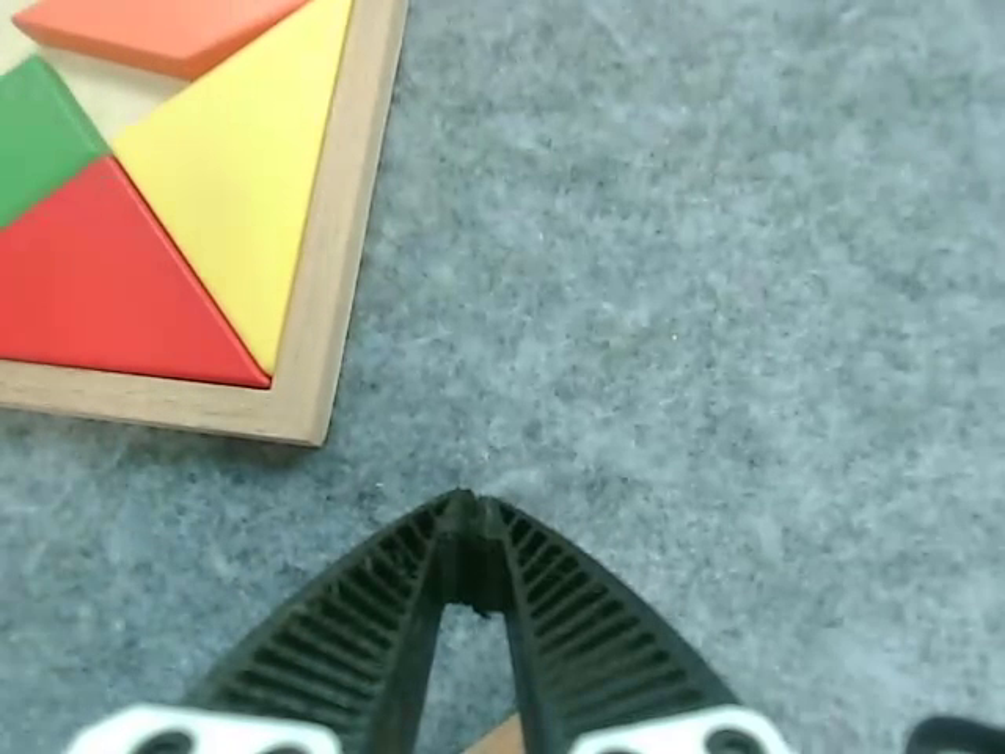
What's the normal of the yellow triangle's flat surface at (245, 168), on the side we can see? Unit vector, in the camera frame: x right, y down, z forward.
(-0.10, -0.22, -0.97)
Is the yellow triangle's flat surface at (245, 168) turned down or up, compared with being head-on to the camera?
Up.
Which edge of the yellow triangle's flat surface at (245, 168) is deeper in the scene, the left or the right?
Left.
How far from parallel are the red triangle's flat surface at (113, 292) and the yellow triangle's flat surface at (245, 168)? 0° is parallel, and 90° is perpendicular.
2 degrees.
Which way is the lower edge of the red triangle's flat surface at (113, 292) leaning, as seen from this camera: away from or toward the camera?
Toward.
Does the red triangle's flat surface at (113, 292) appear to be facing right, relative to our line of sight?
No.
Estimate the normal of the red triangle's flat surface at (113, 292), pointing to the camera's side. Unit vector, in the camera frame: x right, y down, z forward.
(-0.12, -0.20, -0.97)
